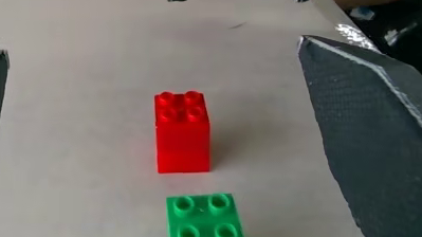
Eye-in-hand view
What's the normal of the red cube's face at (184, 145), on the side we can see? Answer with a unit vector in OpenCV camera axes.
x=0.15, y=0.48, z=-0.86
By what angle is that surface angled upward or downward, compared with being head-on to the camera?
32° downward
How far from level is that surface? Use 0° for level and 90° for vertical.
79°
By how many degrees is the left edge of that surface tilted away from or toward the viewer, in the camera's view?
6° toward the viewer
